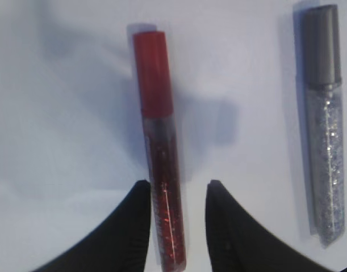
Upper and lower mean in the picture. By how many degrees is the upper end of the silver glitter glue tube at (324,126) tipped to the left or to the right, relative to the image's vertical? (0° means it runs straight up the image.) to the left by 3 deg
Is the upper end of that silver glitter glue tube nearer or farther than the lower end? nearer
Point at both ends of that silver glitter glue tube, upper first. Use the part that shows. (318,7) and (331,246)
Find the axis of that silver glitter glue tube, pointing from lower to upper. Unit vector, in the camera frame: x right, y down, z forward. (-0.26, -0.87, -0.42)
